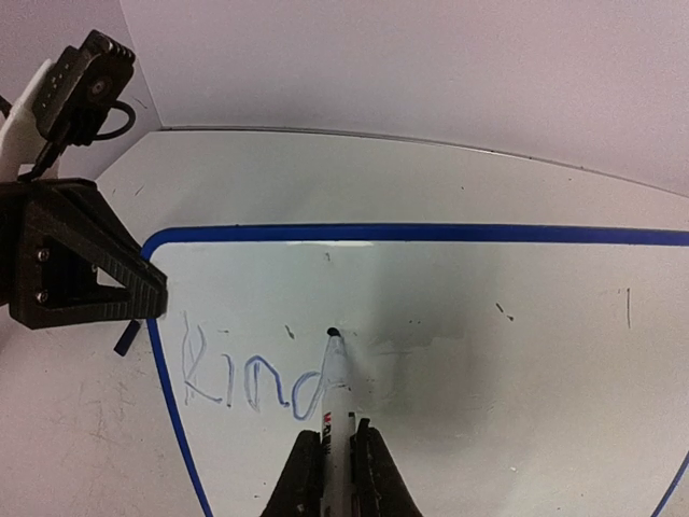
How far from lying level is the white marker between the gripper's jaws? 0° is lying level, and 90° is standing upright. 30°.
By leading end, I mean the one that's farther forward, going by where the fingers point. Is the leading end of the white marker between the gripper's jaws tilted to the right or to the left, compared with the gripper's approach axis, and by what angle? 1° right.
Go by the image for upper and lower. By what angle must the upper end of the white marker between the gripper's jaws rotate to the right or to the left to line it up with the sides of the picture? Turn it 1° left.
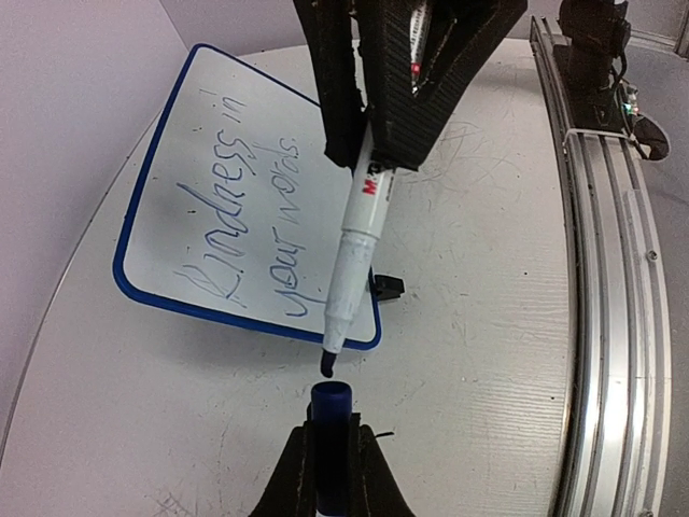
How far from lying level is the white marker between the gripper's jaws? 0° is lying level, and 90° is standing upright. 26°.
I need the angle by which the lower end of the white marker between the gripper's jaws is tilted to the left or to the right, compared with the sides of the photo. 13° left.
